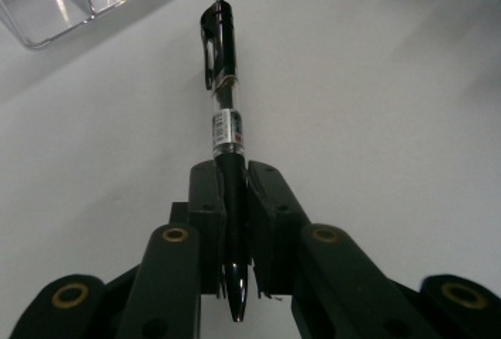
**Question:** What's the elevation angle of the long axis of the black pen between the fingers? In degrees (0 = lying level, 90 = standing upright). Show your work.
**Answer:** Ends: upper (218, 1); lower (242, 321)
Axis, lower to upper (right, down, forward): [-0.09, -0.91, 0.40]
Up: [0.20, -0.41, -0.89]
Result: 0°.

